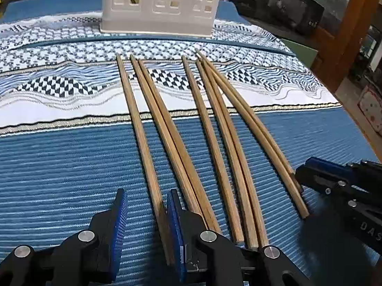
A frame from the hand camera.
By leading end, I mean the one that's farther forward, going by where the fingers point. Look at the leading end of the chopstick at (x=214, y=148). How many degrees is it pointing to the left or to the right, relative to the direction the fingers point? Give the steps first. Ends: upper (x=181, y=56); lower (x=239, y=242)
Axis, lower to upper (right, down, forward): x=-0.19, y=-0.78, z=0.60
Fingers: x=-0.21, y=-0.27, z=0.94
Result: Left by 4 degrees.
